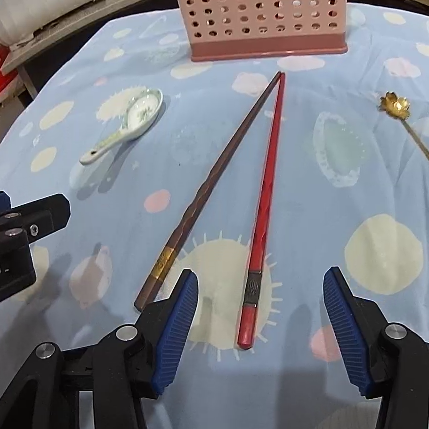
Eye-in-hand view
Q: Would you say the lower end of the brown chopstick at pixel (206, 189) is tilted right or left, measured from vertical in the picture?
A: Left
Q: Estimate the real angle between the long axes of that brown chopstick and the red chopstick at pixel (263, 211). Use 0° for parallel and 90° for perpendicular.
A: 13°
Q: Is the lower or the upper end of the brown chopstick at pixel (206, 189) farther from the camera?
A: Upper
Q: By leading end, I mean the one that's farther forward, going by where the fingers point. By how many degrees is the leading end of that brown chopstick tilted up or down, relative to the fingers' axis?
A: 41° up
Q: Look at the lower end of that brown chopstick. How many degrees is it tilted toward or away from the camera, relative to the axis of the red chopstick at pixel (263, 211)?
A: 6° away
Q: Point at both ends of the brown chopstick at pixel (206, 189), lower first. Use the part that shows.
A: (139, 310) and (280, 71)
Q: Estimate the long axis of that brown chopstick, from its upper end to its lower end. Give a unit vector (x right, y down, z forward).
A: x=-0.42, y=0.79, z=-0.45
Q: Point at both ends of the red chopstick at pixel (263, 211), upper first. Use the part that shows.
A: (282, 72) and (244, 349)
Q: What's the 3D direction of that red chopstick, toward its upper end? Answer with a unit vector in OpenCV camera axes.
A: x=0.21, y=-0.82, z=0.53
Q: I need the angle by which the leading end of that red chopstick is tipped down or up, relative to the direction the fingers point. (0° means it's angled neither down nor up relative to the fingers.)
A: 39° up
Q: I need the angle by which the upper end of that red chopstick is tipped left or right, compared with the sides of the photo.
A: 8° right
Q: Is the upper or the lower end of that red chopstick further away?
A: Upper
